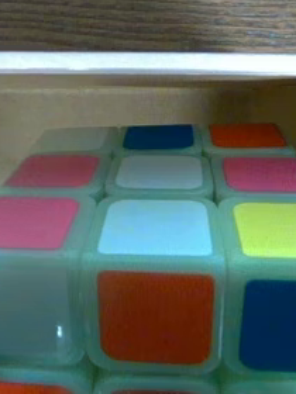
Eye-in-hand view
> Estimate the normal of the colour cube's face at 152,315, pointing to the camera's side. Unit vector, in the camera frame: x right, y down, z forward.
x=-0.03, y=0.47, z=-0.88
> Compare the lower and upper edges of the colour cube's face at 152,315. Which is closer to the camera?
Upper
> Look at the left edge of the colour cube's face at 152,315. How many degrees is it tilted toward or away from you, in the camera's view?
Away by 2 degrees
